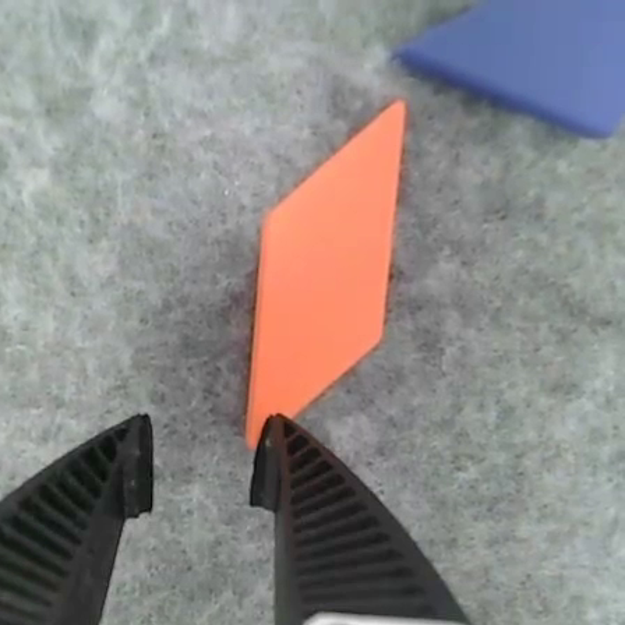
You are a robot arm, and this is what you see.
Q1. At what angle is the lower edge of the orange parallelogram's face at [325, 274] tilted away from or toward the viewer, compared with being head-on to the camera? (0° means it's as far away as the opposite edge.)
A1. Away from the viewer by 3 degrees

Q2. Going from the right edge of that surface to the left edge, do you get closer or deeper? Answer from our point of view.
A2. Closer

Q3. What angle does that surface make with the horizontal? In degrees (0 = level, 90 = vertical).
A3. 2 degrees

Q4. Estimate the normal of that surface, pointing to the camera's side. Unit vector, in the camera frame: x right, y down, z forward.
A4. [0.23, 0.12, -0.97]

